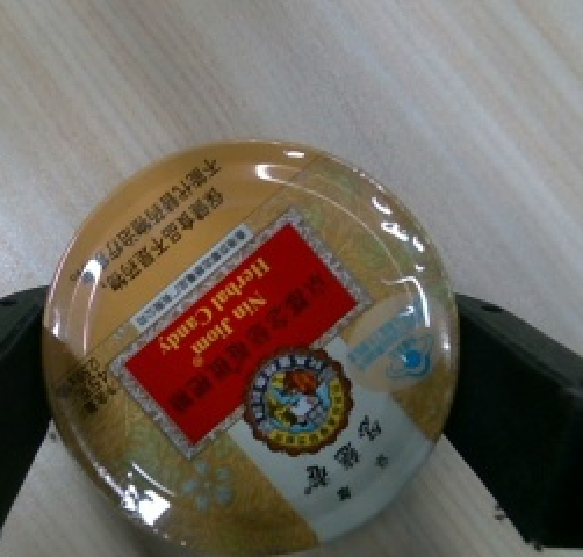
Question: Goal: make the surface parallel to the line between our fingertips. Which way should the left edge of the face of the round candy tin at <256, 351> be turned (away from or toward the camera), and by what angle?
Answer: 0 deg.

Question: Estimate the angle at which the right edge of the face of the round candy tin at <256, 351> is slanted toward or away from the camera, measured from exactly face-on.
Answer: 8 deg away from the camera.

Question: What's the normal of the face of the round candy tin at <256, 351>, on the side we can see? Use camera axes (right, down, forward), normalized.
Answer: x=0.21, y=0.01, z=-0.98

